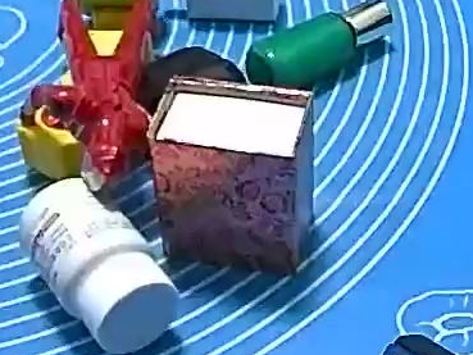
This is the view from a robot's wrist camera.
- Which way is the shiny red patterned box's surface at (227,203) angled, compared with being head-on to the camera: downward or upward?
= downward
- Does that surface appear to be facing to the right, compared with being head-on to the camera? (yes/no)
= no
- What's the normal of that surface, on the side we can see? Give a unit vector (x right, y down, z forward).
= (-0.25, 0.63, -0.74)
